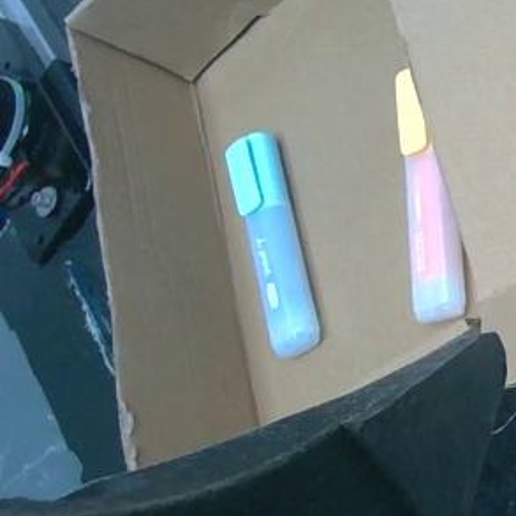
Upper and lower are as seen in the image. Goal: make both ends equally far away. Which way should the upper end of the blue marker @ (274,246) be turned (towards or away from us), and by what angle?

Turn it 27° towards us.

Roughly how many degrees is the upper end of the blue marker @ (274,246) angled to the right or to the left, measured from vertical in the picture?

13° left.

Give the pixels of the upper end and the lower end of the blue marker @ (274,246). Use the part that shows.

(249,133) and (299,355)

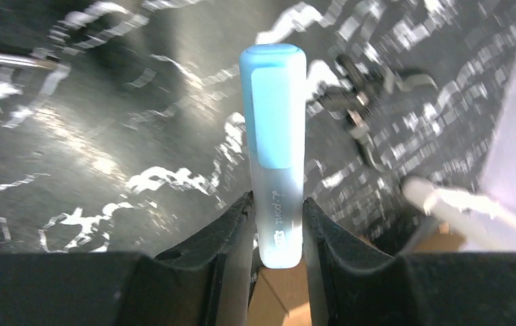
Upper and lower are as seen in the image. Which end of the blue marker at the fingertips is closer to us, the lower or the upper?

Upper.

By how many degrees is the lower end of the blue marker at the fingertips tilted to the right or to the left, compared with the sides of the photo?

2° right.

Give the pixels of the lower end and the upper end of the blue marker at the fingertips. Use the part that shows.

(280,268) and (273,44)

